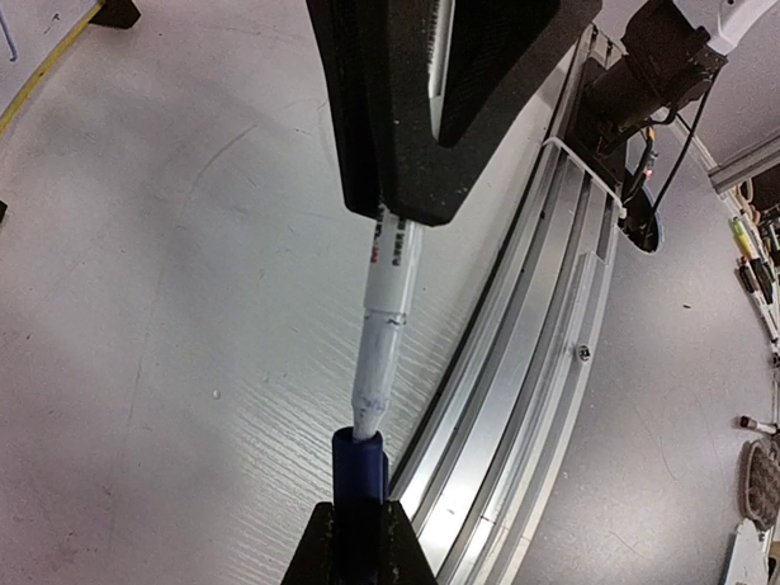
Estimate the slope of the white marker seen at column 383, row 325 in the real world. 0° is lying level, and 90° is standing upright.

25°.

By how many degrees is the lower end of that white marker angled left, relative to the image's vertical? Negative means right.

10

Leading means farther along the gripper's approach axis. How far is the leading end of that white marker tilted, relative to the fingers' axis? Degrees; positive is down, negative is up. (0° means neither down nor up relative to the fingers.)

-70

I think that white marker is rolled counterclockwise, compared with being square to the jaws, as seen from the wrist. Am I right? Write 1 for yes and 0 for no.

0

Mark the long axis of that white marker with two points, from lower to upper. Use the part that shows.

column 362, row 441 and column 403, row 209

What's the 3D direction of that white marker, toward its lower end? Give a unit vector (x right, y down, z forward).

[-0.17, 0.98, 0.07]

